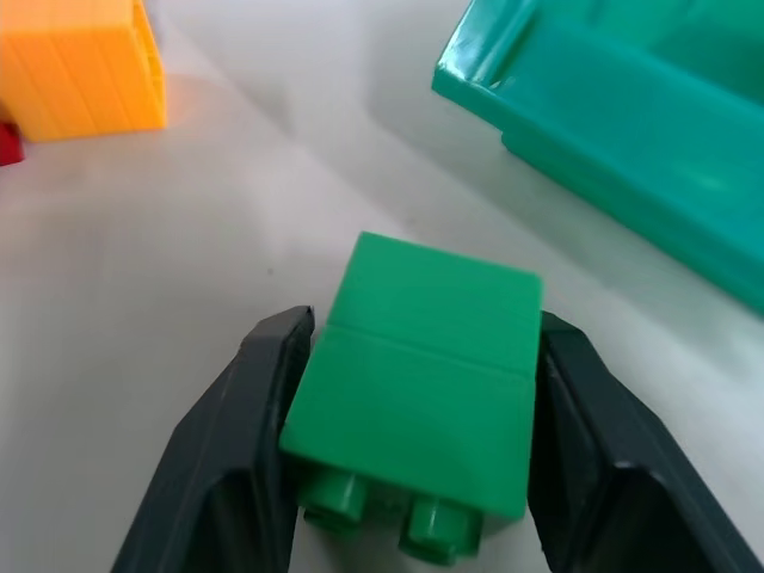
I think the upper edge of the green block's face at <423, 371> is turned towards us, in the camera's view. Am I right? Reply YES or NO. NO
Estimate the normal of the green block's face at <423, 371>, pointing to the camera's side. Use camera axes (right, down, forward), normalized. (0.03, -0.58, -0.82)
